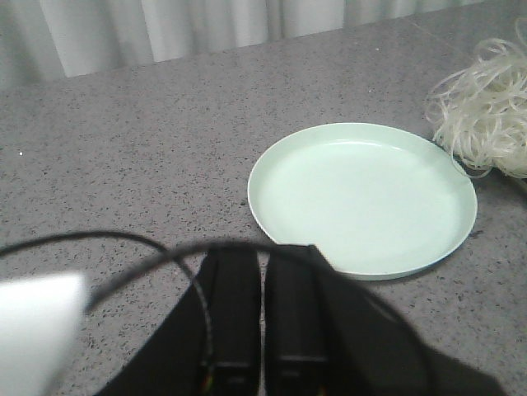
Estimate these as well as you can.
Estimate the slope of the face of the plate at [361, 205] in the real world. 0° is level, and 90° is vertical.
1°

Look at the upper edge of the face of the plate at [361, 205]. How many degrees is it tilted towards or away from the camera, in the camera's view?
45° away

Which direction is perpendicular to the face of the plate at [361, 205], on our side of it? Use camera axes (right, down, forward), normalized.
(-0.07, -0.72, -0.69)

